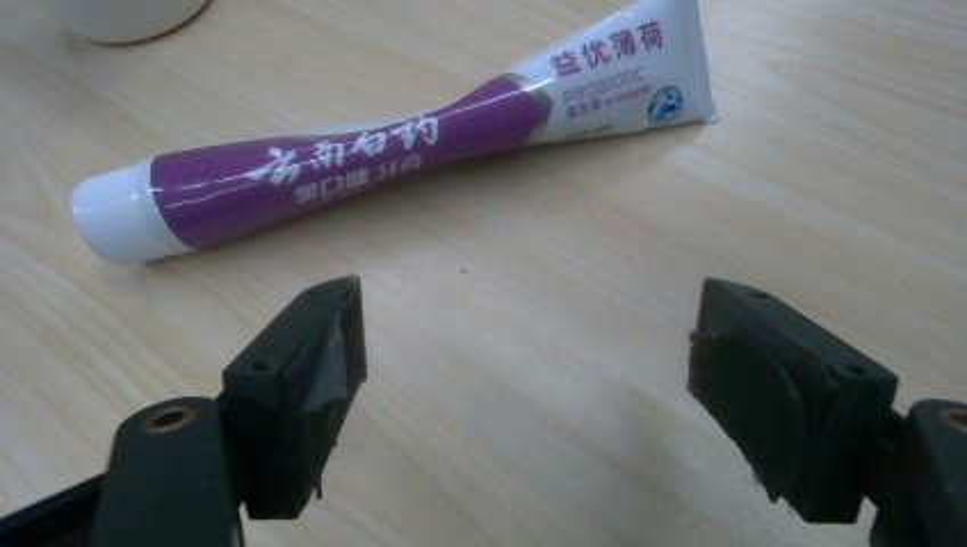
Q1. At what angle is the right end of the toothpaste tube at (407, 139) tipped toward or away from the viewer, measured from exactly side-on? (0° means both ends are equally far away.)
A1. 4 degrees away

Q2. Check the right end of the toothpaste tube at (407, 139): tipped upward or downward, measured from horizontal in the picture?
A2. up

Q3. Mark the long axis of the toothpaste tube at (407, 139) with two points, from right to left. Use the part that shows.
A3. (707, 53) and (82, 235)

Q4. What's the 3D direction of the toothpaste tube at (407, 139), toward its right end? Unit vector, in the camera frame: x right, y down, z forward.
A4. x=0.94, y=-0.31, z=0.11

